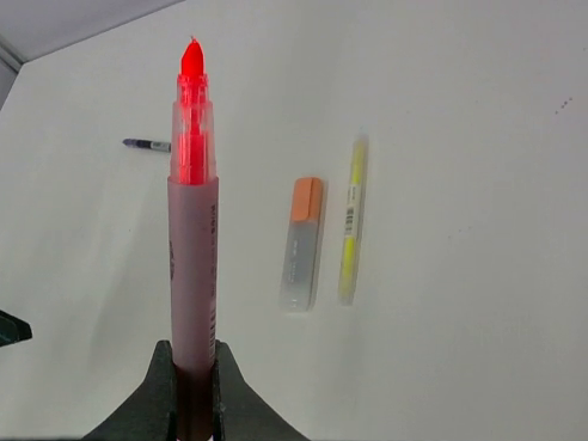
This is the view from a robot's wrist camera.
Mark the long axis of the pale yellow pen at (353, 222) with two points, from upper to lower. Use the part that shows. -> (360, 135) and (346, 304)
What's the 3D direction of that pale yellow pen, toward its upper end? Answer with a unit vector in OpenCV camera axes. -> [0.11, -0.87, 0.49]
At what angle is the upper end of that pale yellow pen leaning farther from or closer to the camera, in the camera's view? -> Farther from the camera by 30°
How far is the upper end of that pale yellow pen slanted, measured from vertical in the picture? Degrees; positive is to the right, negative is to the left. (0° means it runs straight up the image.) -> 5
